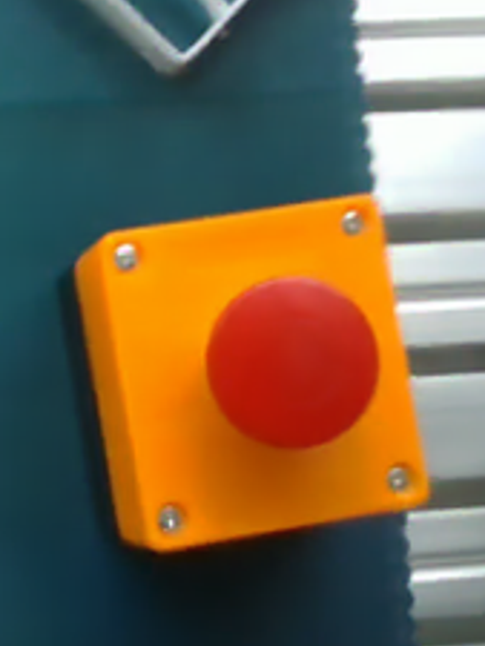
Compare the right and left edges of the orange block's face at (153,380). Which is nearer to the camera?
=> the left edge
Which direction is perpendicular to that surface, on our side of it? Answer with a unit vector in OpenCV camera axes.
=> (0.29, -0.11, -0.95)
